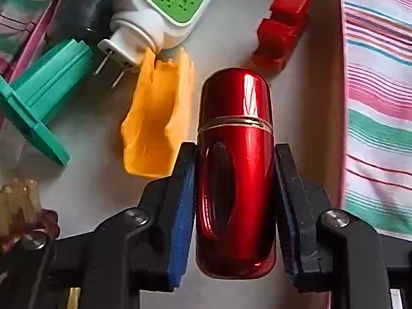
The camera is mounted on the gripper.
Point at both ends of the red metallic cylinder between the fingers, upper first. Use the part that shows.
(233, 68) and (237, 279)
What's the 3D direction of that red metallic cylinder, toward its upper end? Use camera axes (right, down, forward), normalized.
(0.01, -0.98, 0.20)
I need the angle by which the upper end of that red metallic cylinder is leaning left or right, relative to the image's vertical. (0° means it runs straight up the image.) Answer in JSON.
{"direction": "left", "degrees": 1}
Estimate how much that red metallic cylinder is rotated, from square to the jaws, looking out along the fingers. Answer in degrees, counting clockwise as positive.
-1
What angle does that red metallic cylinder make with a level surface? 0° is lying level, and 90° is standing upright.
7 degrees
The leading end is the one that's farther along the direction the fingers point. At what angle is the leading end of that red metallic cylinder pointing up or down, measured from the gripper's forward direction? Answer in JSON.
{"direction": "up", "degrees": 48}
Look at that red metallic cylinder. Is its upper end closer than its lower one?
nope
